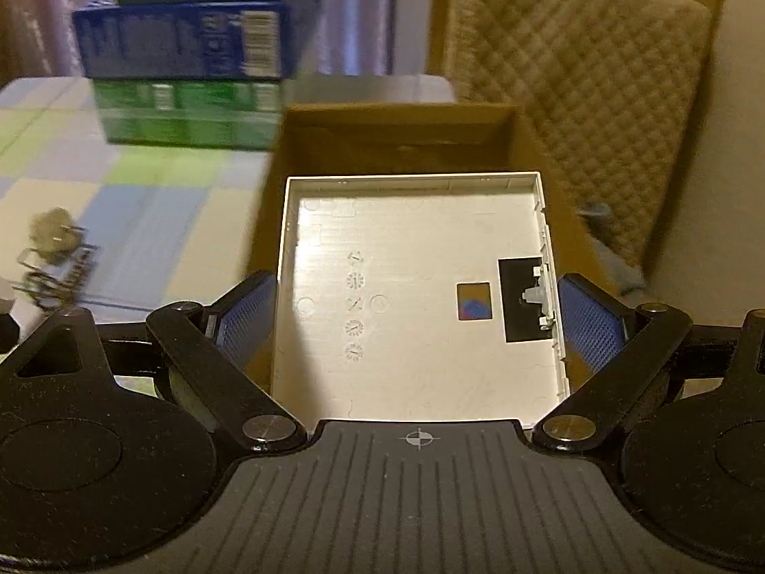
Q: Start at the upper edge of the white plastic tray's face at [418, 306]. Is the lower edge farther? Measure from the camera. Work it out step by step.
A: Normal (right, down, forward): [-0.03, -0.31, -0.95]
Result: no
